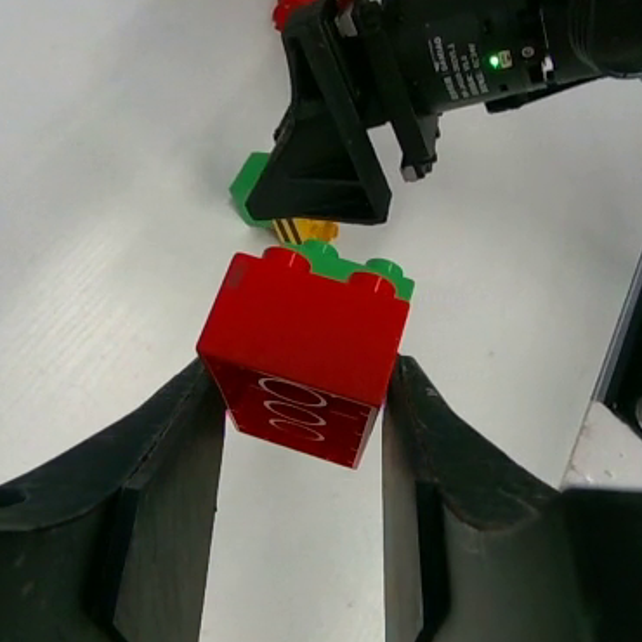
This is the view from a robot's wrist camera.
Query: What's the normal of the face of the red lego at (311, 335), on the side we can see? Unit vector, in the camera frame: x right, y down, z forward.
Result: x=0.00, y=-0.37, z=-0.93
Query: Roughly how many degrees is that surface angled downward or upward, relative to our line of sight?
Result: upward by 20 degrees
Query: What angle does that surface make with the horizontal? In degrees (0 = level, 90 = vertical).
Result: 28 degrees
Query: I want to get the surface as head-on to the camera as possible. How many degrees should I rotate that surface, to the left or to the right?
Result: turn it to the right by 1 degree
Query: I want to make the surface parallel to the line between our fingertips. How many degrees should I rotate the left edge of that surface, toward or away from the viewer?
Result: 0 degrees
